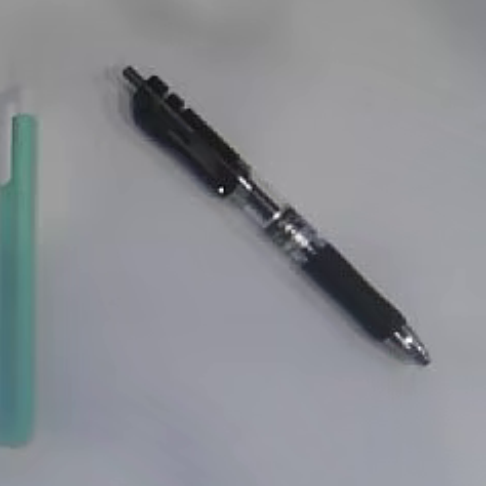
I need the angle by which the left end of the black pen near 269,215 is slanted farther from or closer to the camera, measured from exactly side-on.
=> Closer by 2 degrees.
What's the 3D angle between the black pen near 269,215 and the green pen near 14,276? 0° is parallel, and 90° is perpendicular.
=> 46 degrees.
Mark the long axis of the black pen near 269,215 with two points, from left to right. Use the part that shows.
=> 120,75 and 428,362
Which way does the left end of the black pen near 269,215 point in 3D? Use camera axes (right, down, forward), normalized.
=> [-0.71, -0.71, -0.04]
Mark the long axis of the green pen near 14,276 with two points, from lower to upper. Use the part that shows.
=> 12,446 and 16,96
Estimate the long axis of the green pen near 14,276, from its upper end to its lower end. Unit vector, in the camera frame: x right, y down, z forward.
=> [0.06, 0.94, -0.34]
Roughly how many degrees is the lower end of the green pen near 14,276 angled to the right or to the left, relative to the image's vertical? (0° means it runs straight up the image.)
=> Left by 1 degree.
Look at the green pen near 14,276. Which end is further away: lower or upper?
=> Upper.
